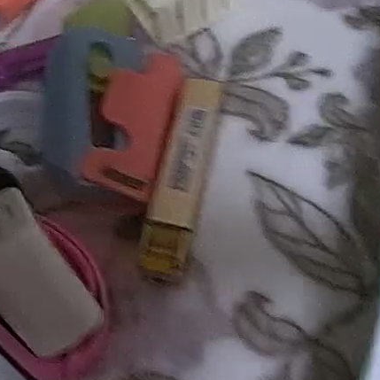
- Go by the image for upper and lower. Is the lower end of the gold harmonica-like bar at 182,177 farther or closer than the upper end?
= Closer.
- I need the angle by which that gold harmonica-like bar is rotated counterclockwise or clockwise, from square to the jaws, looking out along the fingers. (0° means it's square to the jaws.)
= 18 degrees CW.
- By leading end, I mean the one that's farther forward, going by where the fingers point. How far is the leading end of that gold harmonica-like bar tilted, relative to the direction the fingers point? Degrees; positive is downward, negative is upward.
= -49
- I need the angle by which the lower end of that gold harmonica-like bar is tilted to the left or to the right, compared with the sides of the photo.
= 14 degrees left.
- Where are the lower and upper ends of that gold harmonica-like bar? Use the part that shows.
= 157,277 and 207,78
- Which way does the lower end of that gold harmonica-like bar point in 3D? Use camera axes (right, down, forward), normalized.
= [-0.22, 0.89, -0.40]
